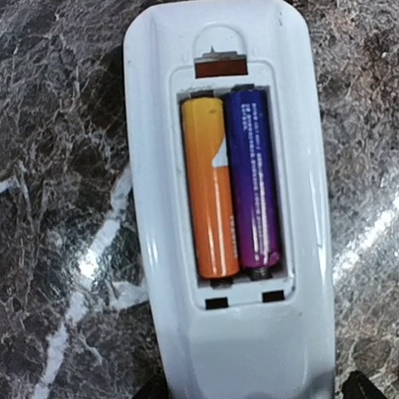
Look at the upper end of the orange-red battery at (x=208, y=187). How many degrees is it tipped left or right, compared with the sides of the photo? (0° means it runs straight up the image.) 6 degrees left.
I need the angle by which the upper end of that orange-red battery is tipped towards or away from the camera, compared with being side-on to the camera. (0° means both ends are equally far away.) 0 degrees.
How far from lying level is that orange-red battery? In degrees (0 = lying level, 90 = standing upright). 1 degree.
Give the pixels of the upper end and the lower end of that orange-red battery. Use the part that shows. (x=200, y=97) and (x=219, y=278)
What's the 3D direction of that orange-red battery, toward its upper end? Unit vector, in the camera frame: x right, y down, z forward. x=-0.11, y=-0.99, z=-0.03
